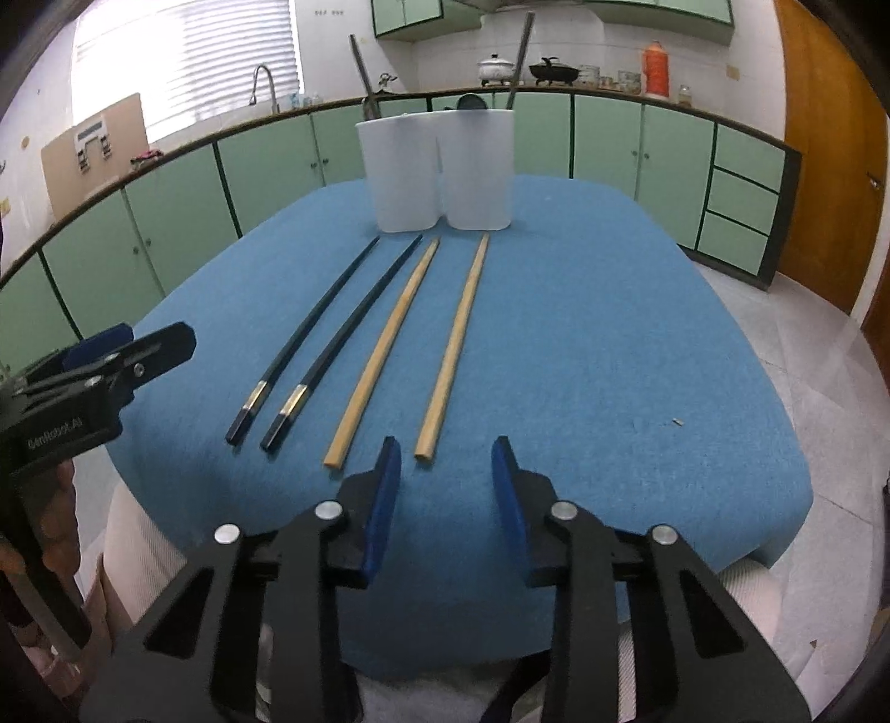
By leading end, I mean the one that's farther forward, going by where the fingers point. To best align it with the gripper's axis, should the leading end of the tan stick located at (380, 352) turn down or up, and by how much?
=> Turn it 29° down
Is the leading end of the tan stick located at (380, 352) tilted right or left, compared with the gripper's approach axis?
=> Right
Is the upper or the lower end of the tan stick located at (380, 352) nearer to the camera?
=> Lower
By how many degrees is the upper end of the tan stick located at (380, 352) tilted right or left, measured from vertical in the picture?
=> 25° right
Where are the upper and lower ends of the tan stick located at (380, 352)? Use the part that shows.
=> (437, 238) and (329, 468)
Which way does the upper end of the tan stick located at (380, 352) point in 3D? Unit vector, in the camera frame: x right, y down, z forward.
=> x=0.17, y=-0.67, z=0.72
